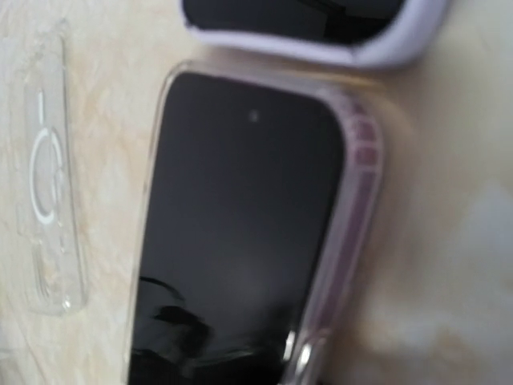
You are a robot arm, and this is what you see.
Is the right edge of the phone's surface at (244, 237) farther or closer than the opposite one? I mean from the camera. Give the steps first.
Normal (right, down, forward): x=-0.69, y=0.04, z=-0.72
Result: closer
